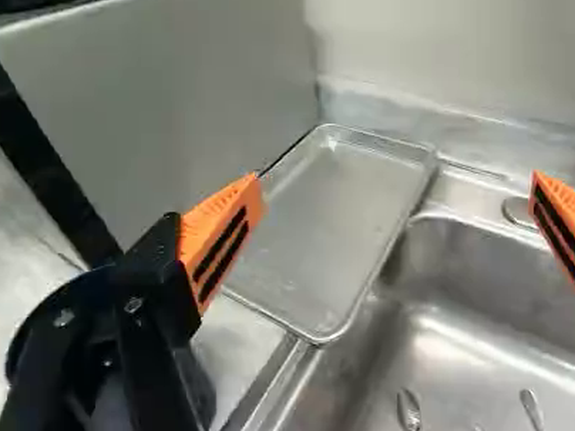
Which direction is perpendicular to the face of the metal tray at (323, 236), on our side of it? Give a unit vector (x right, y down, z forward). (-0.20, -0.68, -0.71)
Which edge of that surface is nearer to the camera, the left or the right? The right edge
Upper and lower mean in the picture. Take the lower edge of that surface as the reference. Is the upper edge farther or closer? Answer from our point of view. Farther
